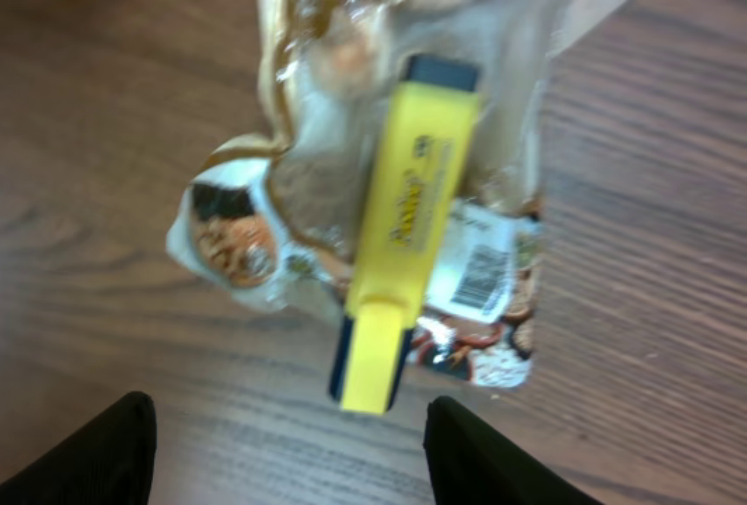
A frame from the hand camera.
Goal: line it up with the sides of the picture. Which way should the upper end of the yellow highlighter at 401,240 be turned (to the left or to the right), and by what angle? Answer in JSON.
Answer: {"turn": "left", "degrees": 13}
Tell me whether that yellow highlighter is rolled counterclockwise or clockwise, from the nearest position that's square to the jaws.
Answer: CW
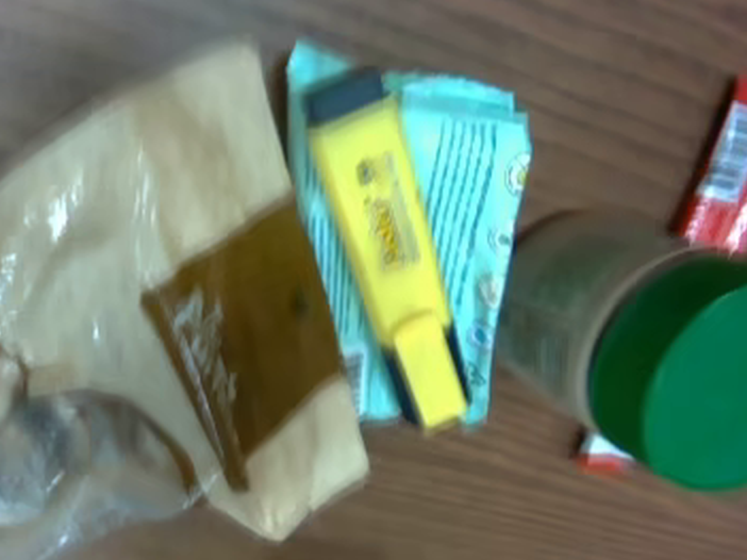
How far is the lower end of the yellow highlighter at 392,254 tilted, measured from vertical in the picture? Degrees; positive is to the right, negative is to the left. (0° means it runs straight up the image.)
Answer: 17
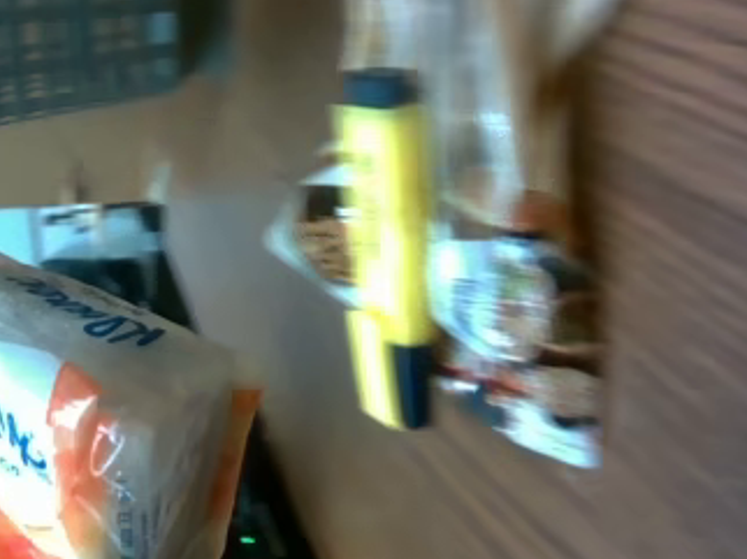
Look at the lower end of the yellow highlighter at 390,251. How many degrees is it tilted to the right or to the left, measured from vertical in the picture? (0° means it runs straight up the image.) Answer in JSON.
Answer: {"direction": "right", "degrees": 2}
